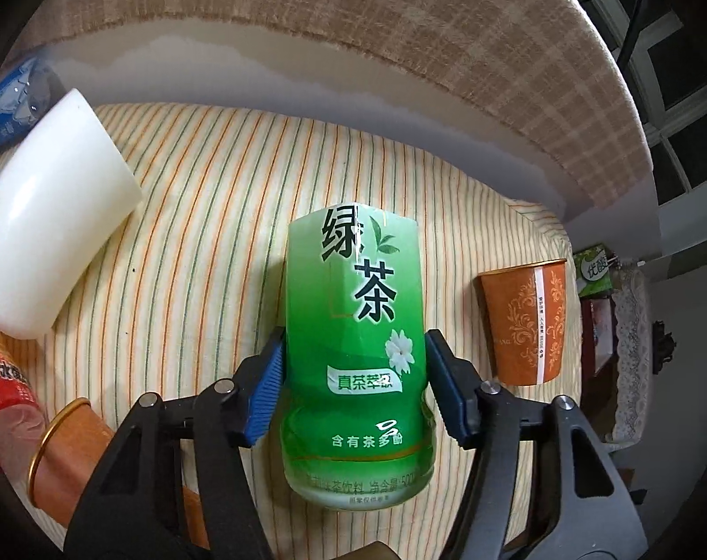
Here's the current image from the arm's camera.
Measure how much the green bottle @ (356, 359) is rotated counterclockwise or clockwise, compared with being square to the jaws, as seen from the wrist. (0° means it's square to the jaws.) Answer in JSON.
{"direction": "CCW", "degrees": 1}
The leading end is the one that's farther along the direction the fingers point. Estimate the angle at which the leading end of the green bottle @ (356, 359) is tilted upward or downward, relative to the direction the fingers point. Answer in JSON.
{"direction": "up", "degrees": 55}
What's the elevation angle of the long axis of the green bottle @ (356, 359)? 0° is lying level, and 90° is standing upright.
2°
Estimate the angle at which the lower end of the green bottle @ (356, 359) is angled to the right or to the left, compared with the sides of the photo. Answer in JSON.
{"direction": "right", "degrees": 1}
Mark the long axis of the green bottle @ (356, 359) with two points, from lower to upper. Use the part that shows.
(358, 511) and (354, 202)
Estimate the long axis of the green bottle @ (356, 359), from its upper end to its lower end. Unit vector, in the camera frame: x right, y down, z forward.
x=0.01, y=0.96, z=-0.28
